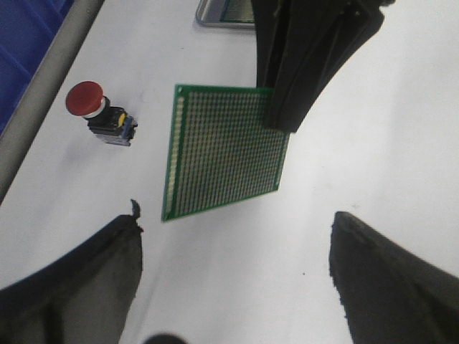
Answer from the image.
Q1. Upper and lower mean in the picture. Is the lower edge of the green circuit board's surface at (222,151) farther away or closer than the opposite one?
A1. Farther away

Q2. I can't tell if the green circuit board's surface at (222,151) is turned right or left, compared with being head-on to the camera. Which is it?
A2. Right

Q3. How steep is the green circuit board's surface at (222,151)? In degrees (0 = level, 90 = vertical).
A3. 71 deg

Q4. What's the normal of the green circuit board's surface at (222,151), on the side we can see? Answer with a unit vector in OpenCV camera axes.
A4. x=0.68, y=0.35, z=-0.65

